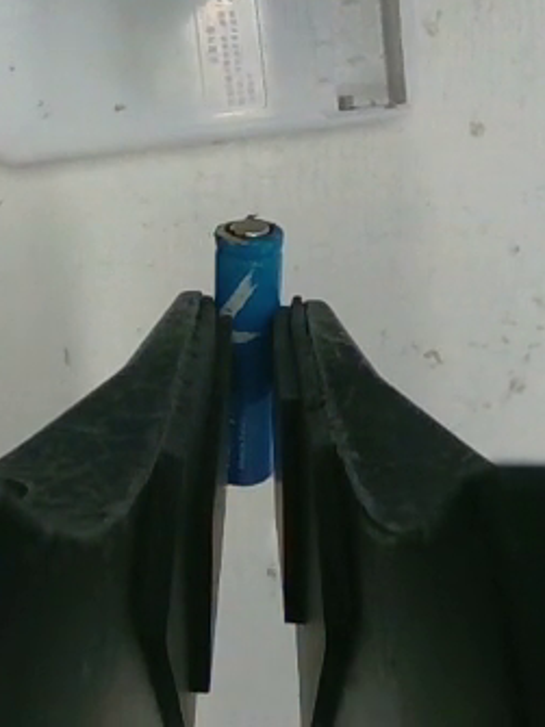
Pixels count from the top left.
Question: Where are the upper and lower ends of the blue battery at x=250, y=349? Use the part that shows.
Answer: x=246, y=218 and x=254, y=484

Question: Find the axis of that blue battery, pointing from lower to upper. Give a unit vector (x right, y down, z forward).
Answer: x=-0.02, y=-0.89, z=-0.46

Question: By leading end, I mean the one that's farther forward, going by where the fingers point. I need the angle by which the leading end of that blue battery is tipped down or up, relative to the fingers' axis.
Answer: Up by 58°

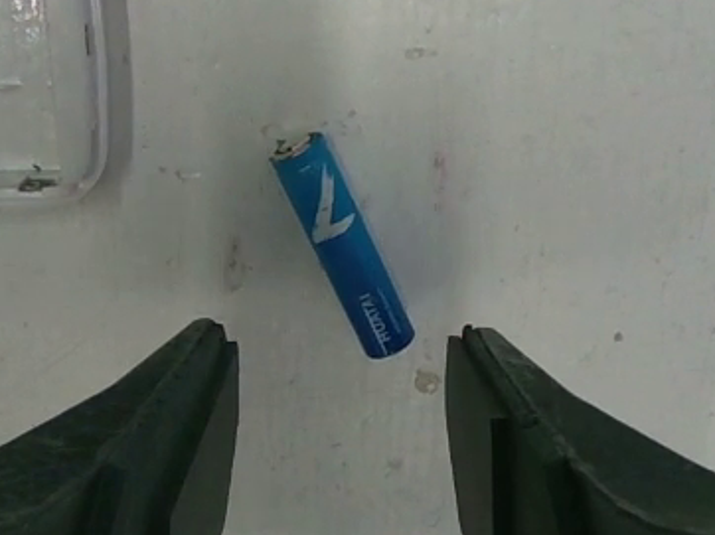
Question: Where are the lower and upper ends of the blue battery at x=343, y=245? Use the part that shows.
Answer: x=396, y=353 and x=290, y=137

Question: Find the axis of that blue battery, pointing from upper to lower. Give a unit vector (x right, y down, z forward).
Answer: x=0.41, y=0.84, z=0.37

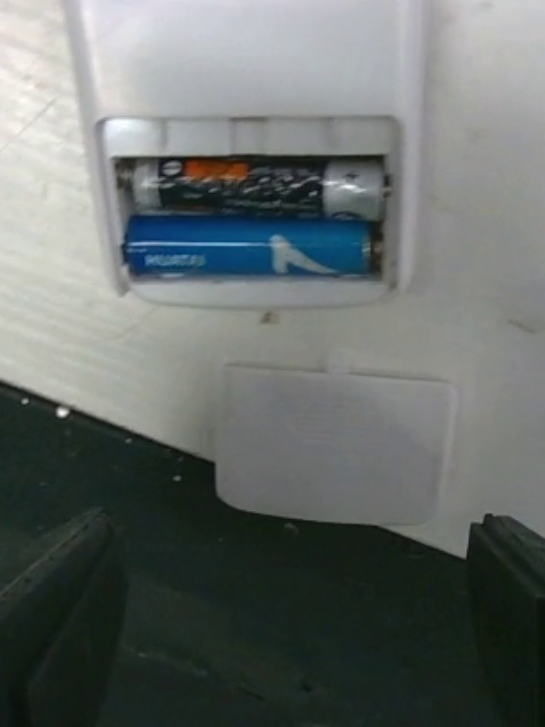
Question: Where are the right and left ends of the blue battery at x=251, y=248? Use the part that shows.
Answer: x=377, y=249 and x=123, y=247

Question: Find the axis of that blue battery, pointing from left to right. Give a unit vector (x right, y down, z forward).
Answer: x=0.99, y=0.01, z=-0.12

